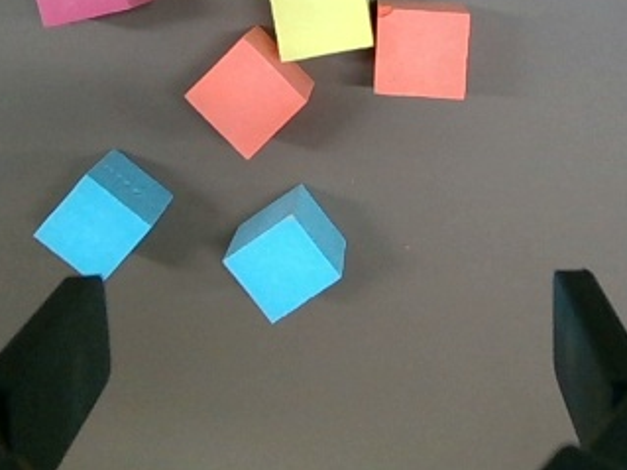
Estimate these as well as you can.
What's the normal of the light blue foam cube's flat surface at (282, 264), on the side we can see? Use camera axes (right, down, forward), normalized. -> (-0.09, 0.41, -0.91)
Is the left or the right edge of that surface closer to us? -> right
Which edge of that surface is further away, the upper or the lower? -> lower
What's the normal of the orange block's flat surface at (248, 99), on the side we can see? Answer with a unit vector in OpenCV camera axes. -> (-0.12, 0.43, -0.89)
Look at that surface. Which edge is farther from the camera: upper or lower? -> lower
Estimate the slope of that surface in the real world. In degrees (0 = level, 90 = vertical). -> 2 degrees
